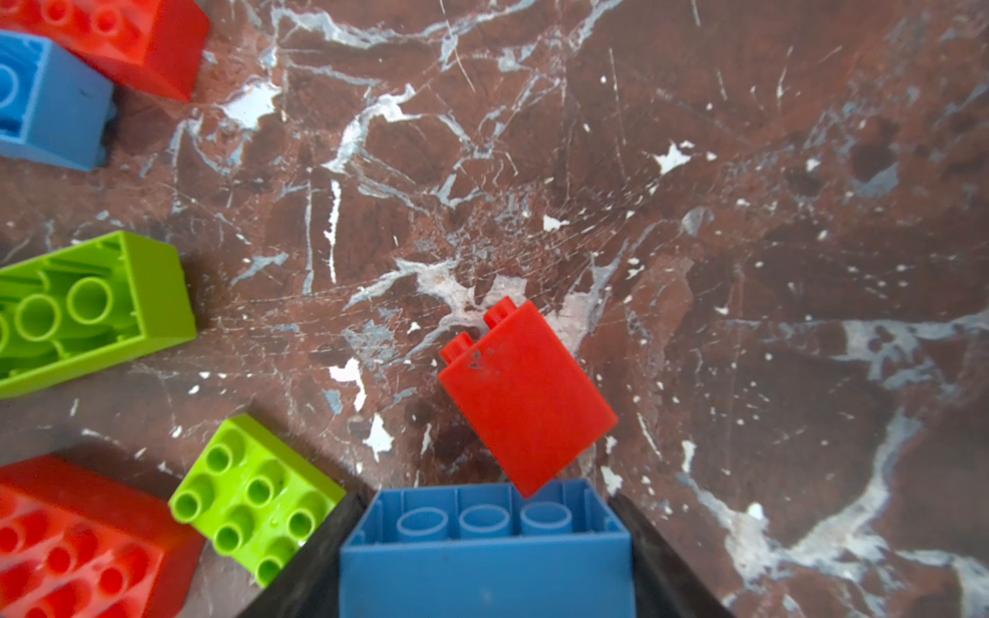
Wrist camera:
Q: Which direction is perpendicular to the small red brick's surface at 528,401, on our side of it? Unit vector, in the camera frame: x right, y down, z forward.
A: x=0.04, y=-0.07, z=-1.00
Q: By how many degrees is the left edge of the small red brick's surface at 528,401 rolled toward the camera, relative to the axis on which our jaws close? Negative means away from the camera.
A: -1
